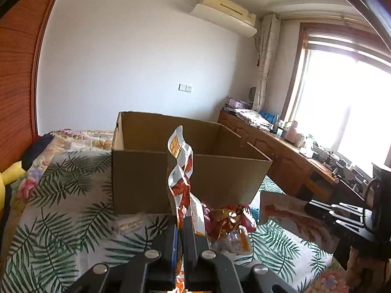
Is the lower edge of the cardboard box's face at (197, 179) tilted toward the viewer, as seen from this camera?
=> No.
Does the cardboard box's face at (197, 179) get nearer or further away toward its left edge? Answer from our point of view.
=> Nearer.
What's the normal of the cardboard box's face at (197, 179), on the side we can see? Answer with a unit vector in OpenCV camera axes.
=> x=0.35, y=0.45, z=-0.82
